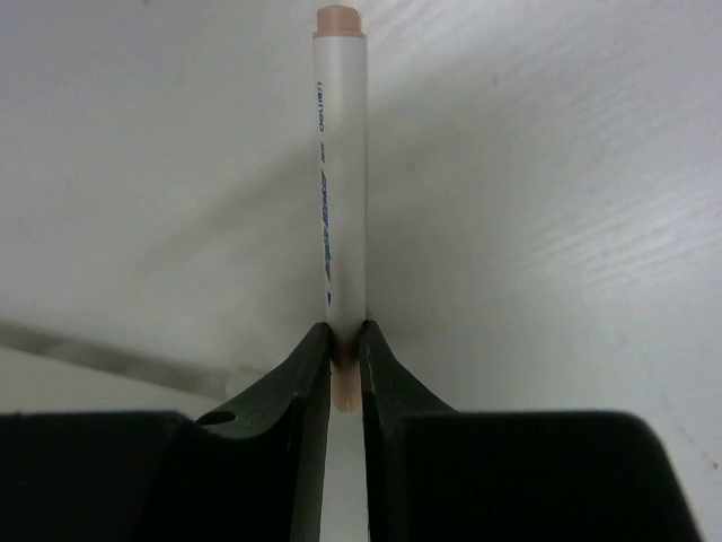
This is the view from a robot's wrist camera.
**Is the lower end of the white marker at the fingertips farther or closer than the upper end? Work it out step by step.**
Ends: lower (346, 411); upper (338, 6)
Axis, upper to lower (right, down, forward): (0.00, 0.92, 0.39)
Result: farther

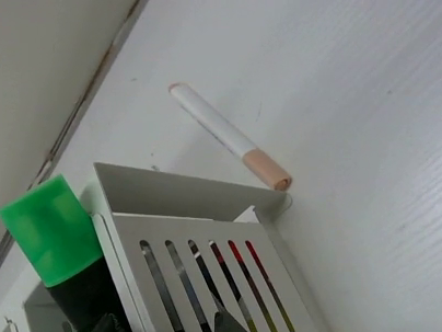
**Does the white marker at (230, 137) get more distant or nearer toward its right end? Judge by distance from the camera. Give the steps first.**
Ends: right (287, 189); left (171, 84)
Axis, left to right (right, down, forward): (0.54, 0.53, -0.65)
Result: nearer

